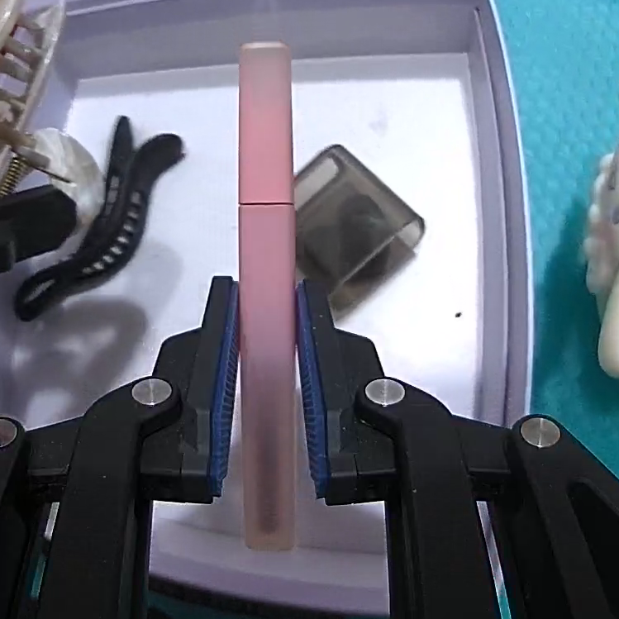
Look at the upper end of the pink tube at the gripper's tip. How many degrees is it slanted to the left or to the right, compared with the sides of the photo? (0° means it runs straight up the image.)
left by 1 degree

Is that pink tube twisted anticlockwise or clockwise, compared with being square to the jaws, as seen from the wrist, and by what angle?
anticlockwise by 1 degree

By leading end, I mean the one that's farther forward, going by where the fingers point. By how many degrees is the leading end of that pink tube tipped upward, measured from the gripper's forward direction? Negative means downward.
66

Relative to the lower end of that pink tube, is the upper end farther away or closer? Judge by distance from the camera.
closer

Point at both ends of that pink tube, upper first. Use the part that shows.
x=263, y=43 and x=268, y=550

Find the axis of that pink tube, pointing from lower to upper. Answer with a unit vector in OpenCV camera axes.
[-0.01, -0.99, -0.14]

